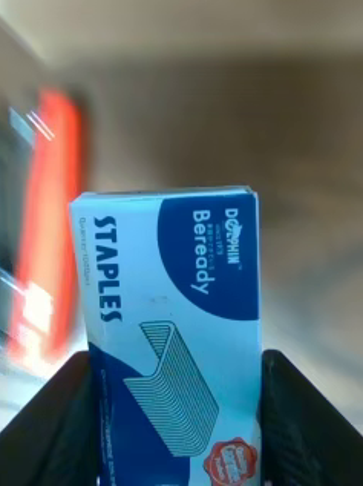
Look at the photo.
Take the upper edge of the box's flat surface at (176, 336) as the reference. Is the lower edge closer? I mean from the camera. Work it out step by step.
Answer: Normal (right, down, forward): x=0.02, y=0.21, z=-0.98
Result: No.
